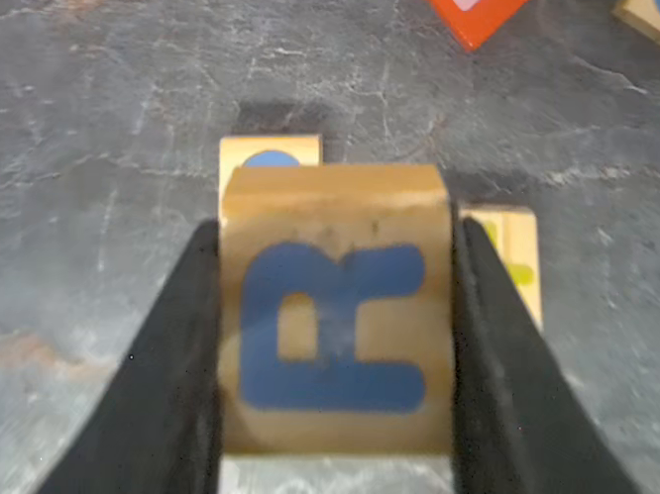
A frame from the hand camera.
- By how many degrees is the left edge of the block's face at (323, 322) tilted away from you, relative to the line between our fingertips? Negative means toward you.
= 2
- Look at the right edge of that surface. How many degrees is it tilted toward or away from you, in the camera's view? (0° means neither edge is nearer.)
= 2 deg toward.
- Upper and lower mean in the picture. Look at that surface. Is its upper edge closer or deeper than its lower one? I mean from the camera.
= Closer.
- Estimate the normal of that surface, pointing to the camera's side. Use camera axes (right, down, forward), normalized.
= [-0.02, 0.32, -0.95]
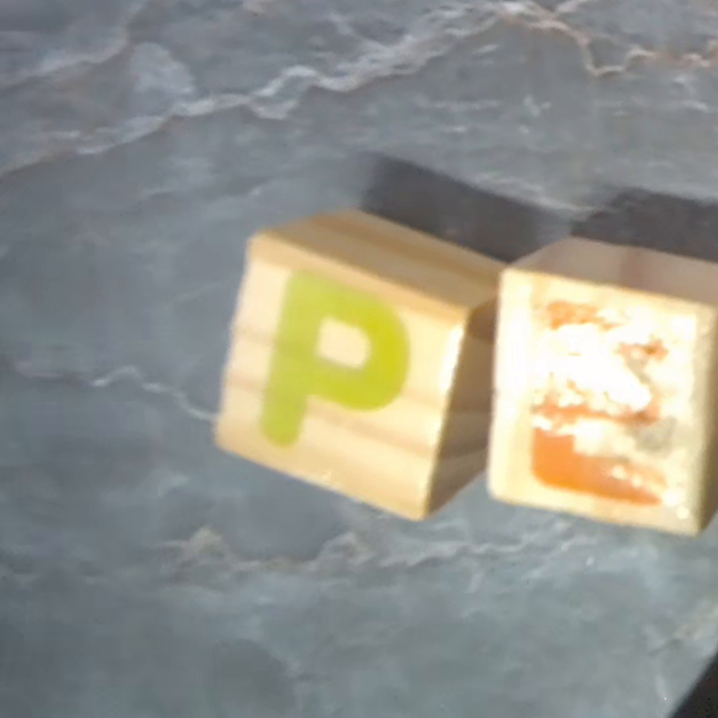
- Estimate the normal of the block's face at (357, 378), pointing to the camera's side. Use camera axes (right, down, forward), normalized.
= [-0.67, 0.32, -0.67]
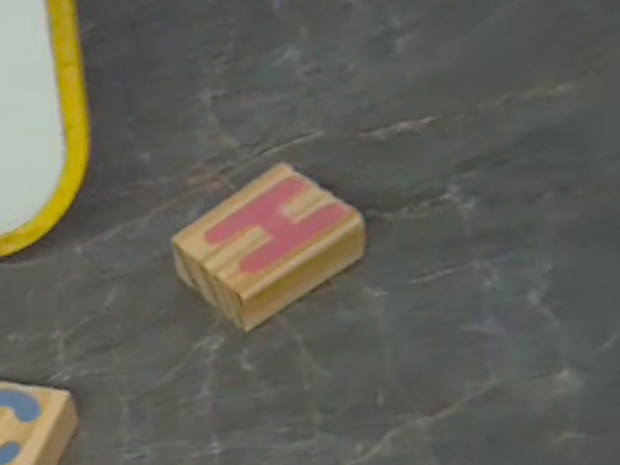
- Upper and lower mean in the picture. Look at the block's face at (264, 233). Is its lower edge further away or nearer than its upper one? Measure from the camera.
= Nearer.
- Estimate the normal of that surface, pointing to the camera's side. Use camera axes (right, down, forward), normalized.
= [-0.03, -0.66, -0.75]
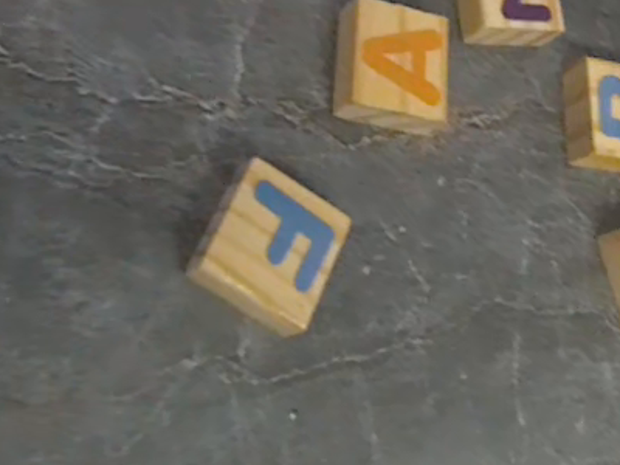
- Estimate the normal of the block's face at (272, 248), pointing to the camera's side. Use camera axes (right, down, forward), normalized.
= [0.38, -0.16, -0.91]
